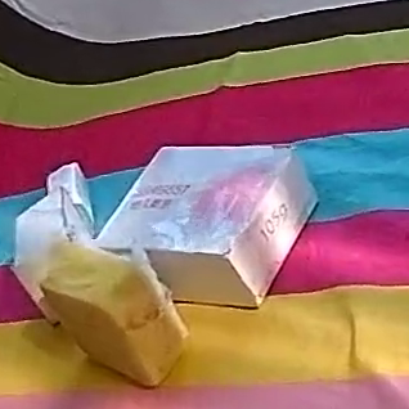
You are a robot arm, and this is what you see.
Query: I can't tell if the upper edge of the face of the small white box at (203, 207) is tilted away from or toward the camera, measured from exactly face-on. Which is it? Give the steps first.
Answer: Normal (right, down, forward): x=-0.40, y=-0.73, z=-0.55
Result: away from the camera
